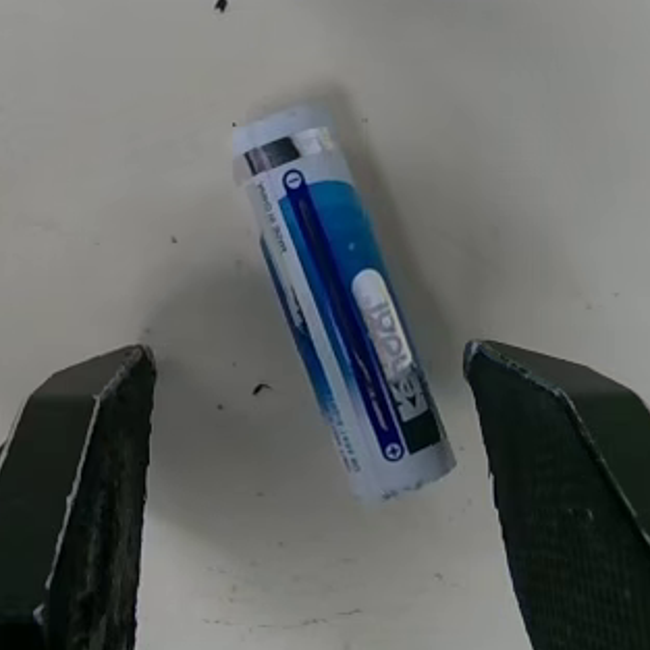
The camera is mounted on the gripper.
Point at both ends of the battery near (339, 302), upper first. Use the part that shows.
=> (270, 115) and (407, 491)
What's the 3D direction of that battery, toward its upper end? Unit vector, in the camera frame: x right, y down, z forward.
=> [-0.34, -0.94, 0.01]
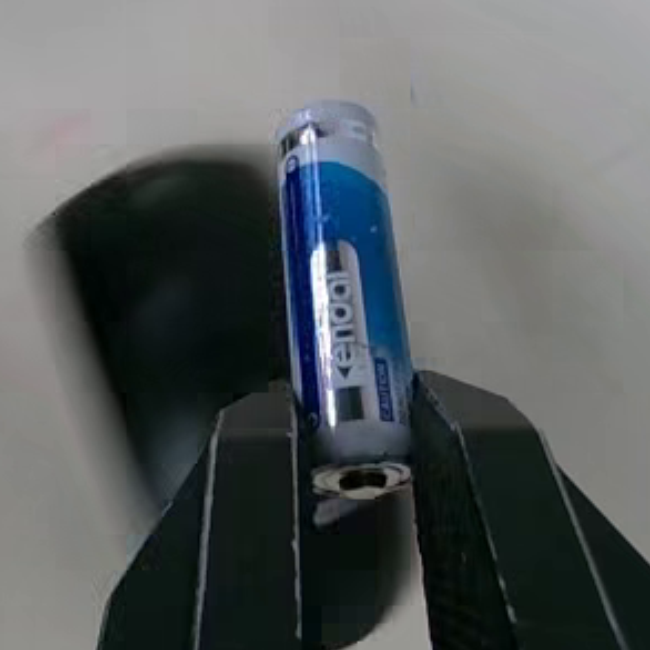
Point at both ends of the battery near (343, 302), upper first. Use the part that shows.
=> (323, 102) and (362, 498)
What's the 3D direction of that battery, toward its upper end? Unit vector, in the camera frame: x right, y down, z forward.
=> [-0.07, -0.83, 0.55]
